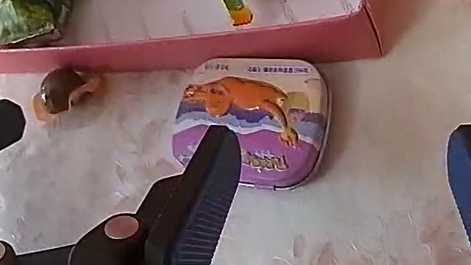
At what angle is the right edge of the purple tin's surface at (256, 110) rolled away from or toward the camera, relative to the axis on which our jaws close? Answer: Toward by 13°
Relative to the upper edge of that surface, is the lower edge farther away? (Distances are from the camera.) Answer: No
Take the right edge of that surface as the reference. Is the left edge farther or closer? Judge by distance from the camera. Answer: Farther
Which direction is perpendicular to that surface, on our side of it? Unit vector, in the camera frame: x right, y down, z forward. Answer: [-0.41, -0.38, -0.83]
